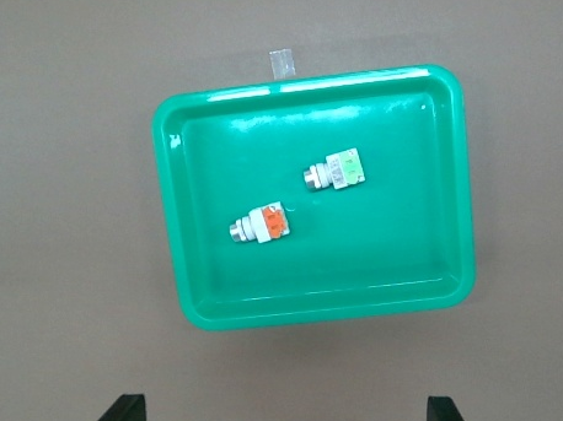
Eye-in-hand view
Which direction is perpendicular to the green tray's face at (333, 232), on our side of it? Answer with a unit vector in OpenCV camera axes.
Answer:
(-0.10, 0.12, -0.99)
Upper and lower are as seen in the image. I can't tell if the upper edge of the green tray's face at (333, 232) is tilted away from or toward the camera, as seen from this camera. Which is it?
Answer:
Toward the camera
